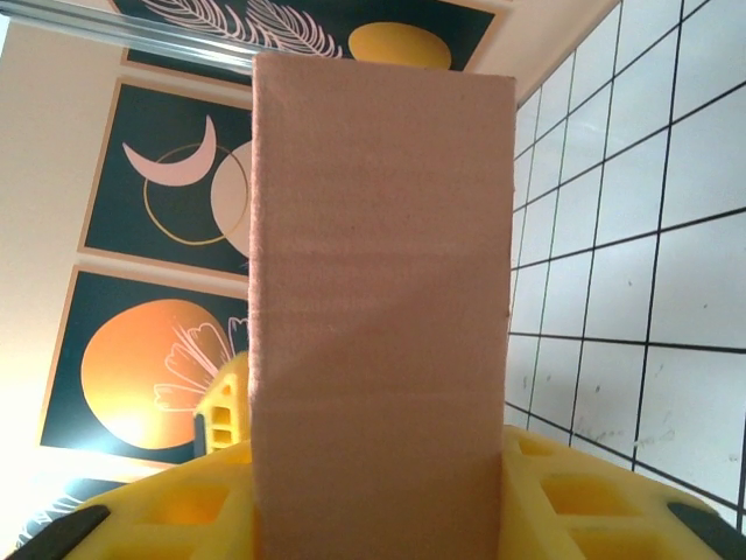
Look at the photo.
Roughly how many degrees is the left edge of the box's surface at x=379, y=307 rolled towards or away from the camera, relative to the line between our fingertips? 10 degrees towards.
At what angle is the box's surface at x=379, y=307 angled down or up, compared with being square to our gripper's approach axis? 26 degrees up.
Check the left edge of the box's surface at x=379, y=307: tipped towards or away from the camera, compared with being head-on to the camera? Towards.
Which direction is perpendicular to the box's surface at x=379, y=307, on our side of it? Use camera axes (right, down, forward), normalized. (0.16, 0.00, -0.99)
